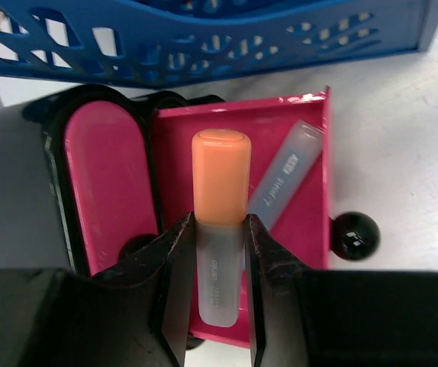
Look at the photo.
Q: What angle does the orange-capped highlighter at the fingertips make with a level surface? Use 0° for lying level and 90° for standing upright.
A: 13°.
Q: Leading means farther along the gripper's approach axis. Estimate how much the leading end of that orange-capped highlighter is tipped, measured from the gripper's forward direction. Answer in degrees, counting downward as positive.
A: -68
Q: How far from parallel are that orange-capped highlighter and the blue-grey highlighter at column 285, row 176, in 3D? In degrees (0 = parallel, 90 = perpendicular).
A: 24°.
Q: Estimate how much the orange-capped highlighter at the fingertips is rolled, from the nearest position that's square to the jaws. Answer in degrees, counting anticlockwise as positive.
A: -3
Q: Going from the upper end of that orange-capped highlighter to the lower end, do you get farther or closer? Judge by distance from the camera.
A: Farther.
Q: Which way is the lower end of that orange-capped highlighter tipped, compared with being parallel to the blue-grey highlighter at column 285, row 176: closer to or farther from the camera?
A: Farther from the camera.
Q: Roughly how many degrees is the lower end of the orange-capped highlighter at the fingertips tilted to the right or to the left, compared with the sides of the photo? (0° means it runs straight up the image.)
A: To the left by 1°.
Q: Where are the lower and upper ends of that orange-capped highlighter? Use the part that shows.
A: column 218, row 326 and column 223, row 129
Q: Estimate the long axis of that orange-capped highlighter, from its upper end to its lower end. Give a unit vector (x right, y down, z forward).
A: (-0.02, 0.88, 0.48)
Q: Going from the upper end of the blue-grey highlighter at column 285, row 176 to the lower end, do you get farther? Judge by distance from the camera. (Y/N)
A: Y
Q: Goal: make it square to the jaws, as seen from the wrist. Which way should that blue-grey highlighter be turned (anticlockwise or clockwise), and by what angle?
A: Turn it anticlockwise by 28°.
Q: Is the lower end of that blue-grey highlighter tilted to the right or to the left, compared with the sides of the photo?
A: To the left.
